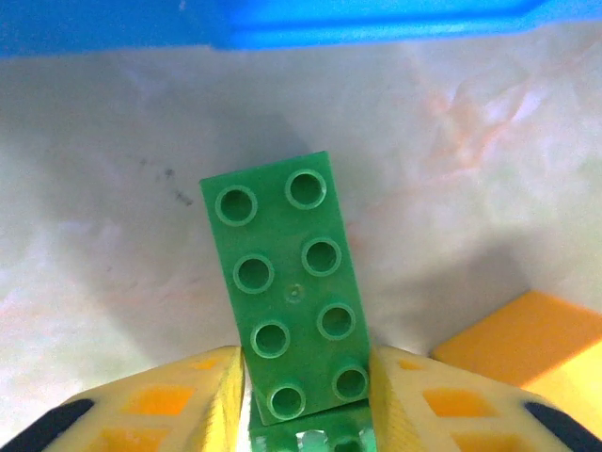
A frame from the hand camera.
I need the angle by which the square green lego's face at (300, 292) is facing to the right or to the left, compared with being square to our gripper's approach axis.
Right by 5°.
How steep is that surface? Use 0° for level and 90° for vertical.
2°.
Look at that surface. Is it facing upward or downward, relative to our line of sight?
Down.
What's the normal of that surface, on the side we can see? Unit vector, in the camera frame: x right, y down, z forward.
(0.06, 0.08, -0.99)
